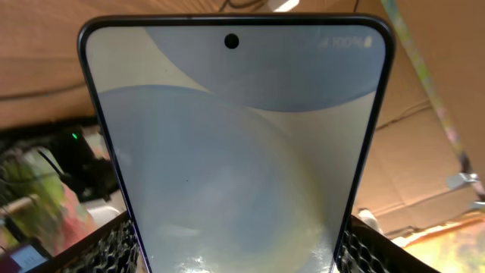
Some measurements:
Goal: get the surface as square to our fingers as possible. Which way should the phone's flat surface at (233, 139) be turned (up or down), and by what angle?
turn it down by 1 deg
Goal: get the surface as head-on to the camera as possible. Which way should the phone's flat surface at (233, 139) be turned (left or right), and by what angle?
turn it right by 4 deg
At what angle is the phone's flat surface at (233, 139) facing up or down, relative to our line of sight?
down by 26 deg
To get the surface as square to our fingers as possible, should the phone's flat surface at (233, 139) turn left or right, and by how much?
turn it right by 1 deg
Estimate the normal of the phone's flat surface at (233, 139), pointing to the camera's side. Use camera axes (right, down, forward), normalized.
[-0.03, 0.43, -0.90]
